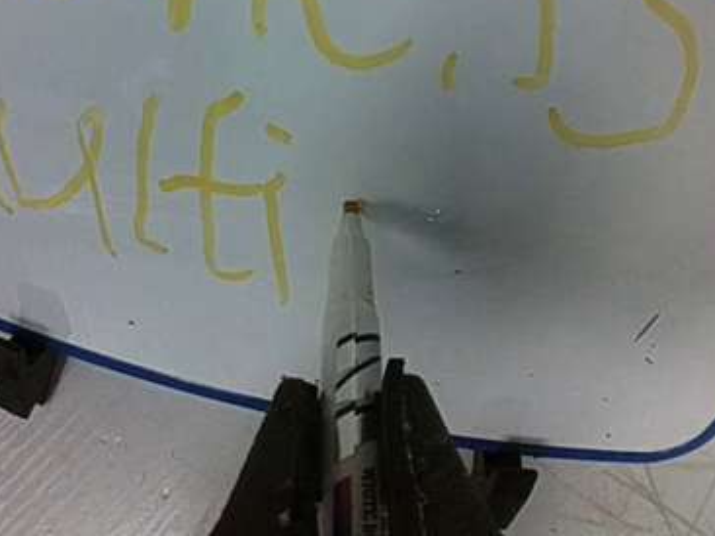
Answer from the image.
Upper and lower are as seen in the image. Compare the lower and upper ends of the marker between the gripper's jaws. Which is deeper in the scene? The upper end.
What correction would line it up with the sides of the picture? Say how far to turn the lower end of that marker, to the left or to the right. 0°.
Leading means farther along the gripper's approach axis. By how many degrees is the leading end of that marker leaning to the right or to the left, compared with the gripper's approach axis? To the right by 1°.
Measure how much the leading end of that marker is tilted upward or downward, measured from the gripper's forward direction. Downward by 10°.
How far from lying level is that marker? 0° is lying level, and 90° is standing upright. 42°.
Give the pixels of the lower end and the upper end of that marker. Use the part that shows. x=349, y=535 and x=352, y=202
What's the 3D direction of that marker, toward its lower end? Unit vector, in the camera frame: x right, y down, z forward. (0.00, 0.55, -0.83)
